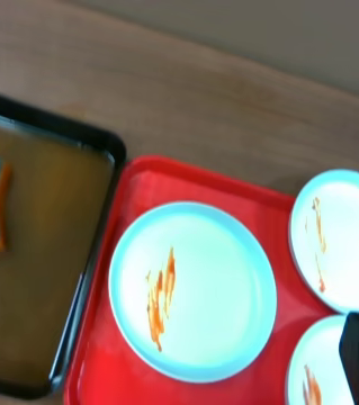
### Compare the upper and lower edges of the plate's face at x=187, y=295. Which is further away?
Upper.

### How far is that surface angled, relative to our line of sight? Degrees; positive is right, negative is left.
20

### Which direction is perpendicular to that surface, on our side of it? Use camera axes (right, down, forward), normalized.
(0.32, -0.38, -0.87)

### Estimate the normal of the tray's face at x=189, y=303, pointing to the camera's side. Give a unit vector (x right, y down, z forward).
(0.32, -0.39, -0.87)

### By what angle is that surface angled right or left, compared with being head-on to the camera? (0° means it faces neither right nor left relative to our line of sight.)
Right by 20°.

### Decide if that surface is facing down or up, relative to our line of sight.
Up.

